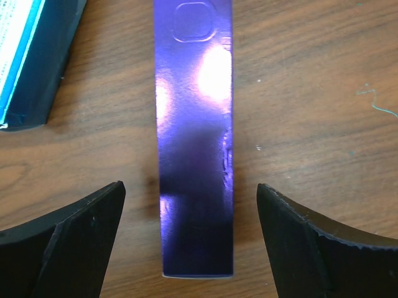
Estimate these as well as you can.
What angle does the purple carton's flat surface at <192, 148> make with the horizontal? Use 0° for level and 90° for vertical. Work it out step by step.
Normal (right, down, forward): [-0.06, 0.06, -1.00]
Up: [-0.05, 0.07, -1.00]
Result: 1°
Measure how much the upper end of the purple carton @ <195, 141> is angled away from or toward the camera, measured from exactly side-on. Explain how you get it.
Ends: upper <197, 0>; lower <193, 278>
Axis, lower to upper (right, down, forward): [0.02, -1.00, -0.06]
Result: Toward the camera by 3°
